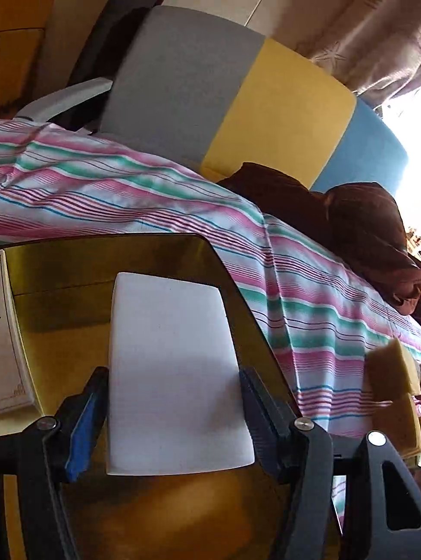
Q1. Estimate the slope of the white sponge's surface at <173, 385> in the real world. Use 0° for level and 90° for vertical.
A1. 8 degrees.

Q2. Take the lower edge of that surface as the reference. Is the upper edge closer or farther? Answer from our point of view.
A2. Farther.

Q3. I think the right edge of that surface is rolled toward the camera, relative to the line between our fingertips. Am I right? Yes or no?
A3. No.

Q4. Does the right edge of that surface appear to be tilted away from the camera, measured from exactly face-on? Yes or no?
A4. Yes.

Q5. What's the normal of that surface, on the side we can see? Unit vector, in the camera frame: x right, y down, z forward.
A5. x=0.33, y=-0.64, z=-0.69

